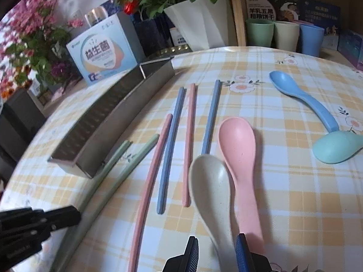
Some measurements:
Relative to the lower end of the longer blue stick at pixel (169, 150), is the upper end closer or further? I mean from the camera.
further

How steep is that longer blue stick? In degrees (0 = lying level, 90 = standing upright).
0 degrees

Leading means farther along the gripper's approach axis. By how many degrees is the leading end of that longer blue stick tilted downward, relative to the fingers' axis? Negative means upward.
-47

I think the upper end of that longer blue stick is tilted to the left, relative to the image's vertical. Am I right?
no

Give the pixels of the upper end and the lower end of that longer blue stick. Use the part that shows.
(183, 87) and (159, 214)

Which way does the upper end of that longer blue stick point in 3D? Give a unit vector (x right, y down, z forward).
(0.10, -0.67, 0.73)

